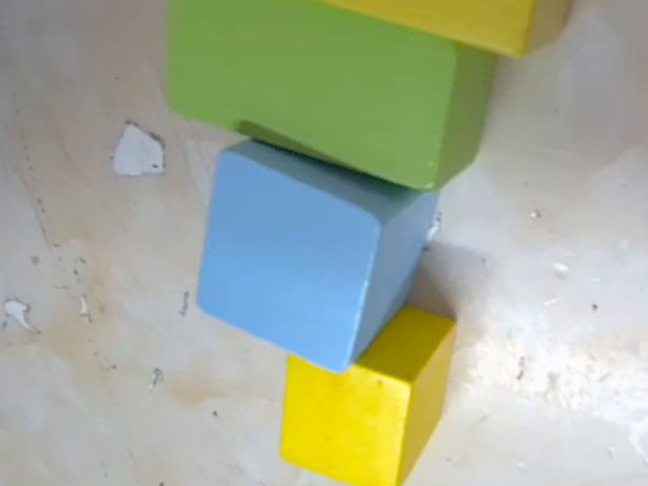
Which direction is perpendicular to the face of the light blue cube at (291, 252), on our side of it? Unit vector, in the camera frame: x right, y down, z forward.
x=-0.47, y=0.30, z=-0.83
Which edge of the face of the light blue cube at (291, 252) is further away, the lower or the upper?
Lower
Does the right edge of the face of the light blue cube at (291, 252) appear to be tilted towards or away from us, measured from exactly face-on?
Towards
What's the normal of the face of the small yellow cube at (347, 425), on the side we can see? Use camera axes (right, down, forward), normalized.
x=-0.45, y=0.31, z=-0.84
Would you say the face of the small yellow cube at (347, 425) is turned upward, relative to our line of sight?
No
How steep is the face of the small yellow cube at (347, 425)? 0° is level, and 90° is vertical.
1°
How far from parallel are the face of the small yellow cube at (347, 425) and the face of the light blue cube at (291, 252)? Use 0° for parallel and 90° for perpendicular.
2°
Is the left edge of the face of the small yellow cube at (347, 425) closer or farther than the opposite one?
Farther
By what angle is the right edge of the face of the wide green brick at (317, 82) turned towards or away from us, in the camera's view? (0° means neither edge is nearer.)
29° towards
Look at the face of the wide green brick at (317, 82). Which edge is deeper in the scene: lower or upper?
Lower
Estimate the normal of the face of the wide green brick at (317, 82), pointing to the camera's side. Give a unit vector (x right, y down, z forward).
x=-0.47, y=0.32, z=-0.82
